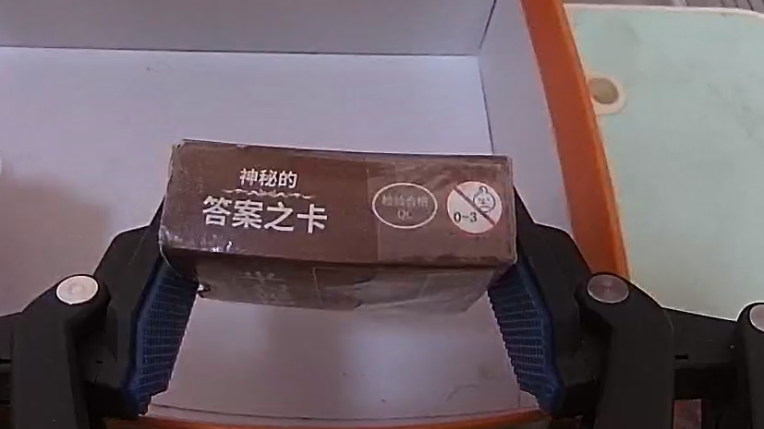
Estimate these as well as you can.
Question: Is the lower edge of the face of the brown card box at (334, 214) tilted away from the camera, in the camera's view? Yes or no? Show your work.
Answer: Normal (right, down, forward): x=0.07, y=-0.30, z=-0.95
Result: No.

